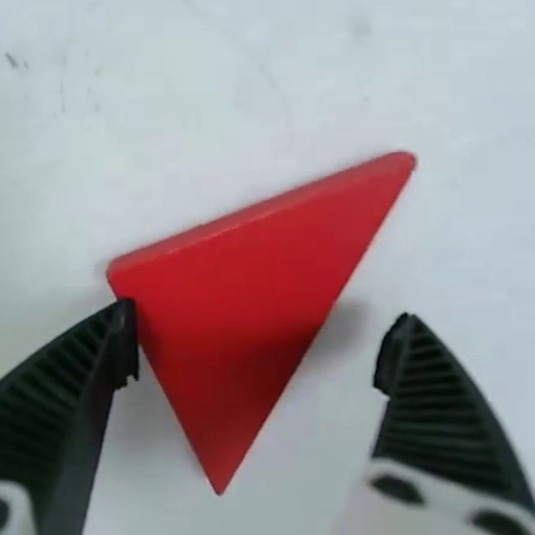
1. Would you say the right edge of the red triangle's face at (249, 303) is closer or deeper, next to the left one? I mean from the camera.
Deeper
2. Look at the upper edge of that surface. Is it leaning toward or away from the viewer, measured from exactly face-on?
Toward the viewer
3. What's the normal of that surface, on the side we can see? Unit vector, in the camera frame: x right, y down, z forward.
x=0.21, y=0.44, z=-0.87
